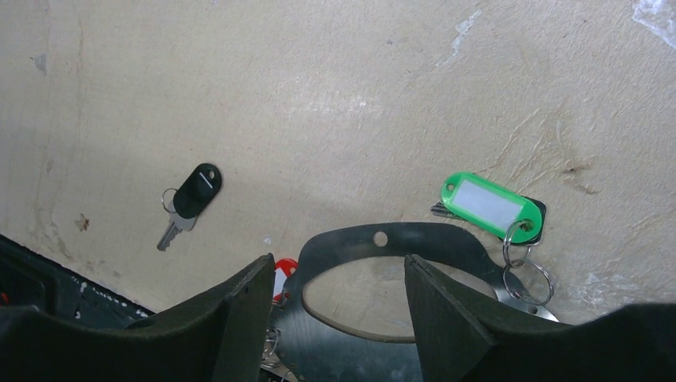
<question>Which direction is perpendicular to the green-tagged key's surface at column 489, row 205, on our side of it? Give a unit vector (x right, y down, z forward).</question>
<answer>x=-0.42, y=0.05, z=-0.91</answer>
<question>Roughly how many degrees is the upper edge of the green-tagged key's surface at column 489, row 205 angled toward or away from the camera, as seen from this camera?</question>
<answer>5° toward.</answer>
